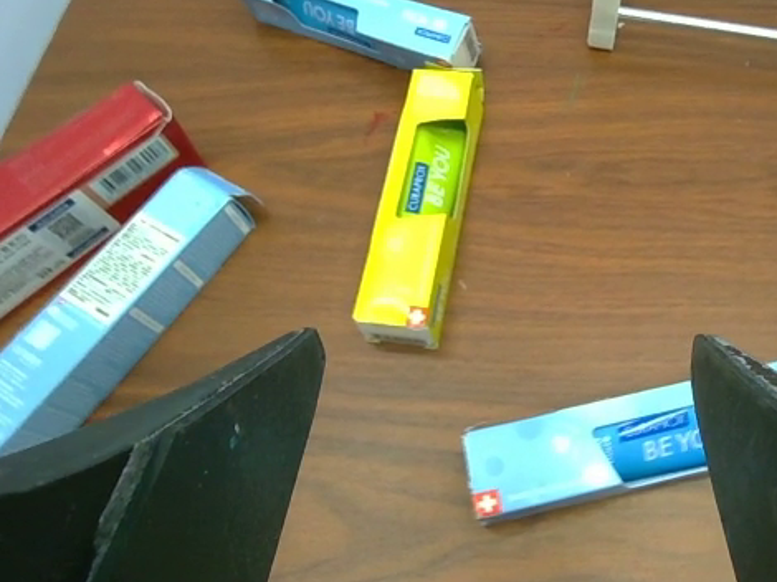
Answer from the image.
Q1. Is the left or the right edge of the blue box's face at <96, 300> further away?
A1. the left edge

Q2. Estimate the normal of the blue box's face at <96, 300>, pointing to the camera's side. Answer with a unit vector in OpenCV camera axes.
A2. (-0.20, -0.39, -0.90)

